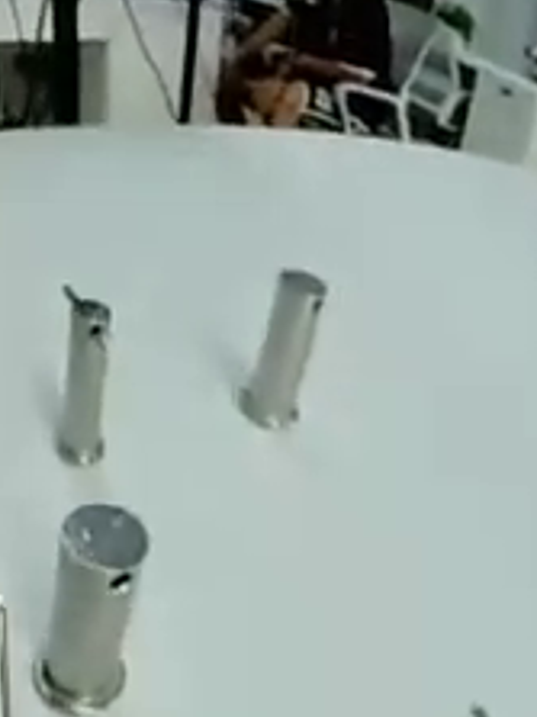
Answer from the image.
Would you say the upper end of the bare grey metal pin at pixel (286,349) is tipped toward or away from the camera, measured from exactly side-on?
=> Toward the camera.
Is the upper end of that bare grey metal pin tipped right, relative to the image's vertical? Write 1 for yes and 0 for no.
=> 1
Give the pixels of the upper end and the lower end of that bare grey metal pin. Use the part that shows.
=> (307,272) and (262,426)
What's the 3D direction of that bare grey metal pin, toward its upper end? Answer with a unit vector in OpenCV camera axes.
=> [0.25, -0.81, -0.53]
